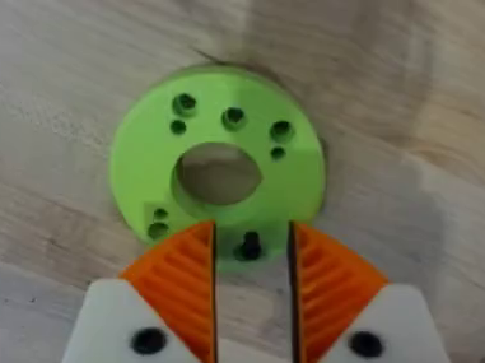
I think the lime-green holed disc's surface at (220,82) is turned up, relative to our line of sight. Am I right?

No

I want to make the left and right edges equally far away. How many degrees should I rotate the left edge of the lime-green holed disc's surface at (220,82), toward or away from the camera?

Turn it 4 deg toward the camera

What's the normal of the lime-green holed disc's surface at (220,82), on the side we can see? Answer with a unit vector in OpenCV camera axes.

x=-0.02, y=0.43, z=-0.90

